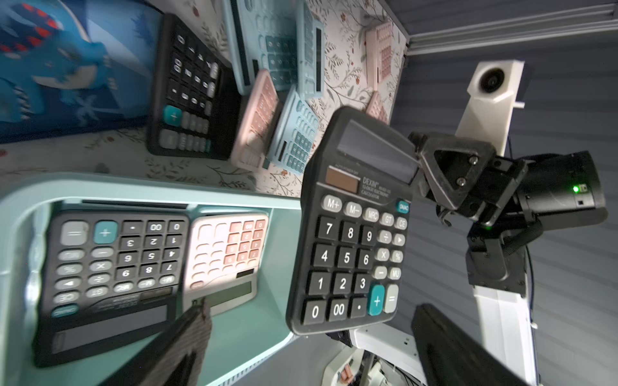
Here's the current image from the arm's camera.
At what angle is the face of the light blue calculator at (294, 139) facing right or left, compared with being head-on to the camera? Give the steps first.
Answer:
Normal (right, down, forward): x=0.85, y=0.33, z=-0.41
Result: 57 degrees right
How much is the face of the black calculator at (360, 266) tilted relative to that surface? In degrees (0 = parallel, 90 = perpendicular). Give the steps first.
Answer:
Normal (right, down, forward): x=0.57, y=0.05, z=-0.82
Other normal: x=0.85, y=0.33, z=-0.41
Result: 33 degrees
